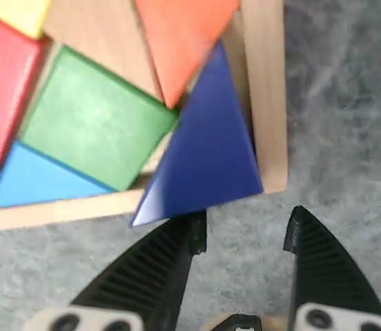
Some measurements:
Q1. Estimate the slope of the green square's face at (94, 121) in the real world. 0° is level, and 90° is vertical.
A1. 1 deg.

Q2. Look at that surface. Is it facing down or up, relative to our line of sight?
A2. Down.

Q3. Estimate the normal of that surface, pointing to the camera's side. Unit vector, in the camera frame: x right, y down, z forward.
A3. (-0.06, 0.57, -0.82)

